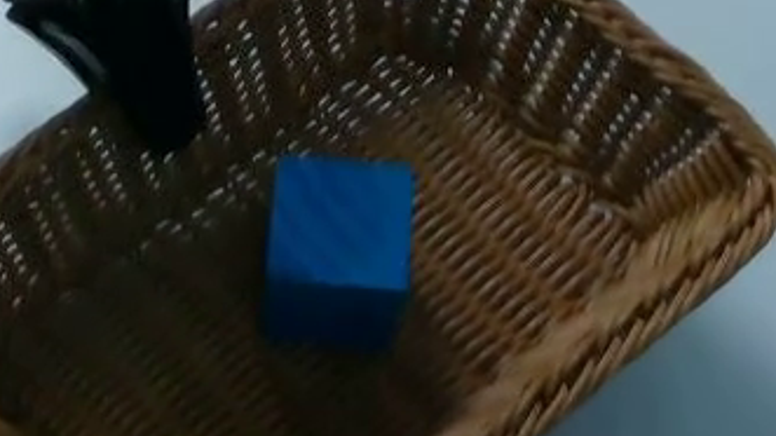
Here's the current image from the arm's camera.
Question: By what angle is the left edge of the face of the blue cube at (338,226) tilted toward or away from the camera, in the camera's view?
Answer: 11 degrees toward

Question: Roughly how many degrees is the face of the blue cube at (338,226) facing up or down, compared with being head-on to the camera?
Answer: 30 degrees up

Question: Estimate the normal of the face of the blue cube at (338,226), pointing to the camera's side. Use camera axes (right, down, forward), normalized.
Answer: [0.19, -0.50, -0.85]

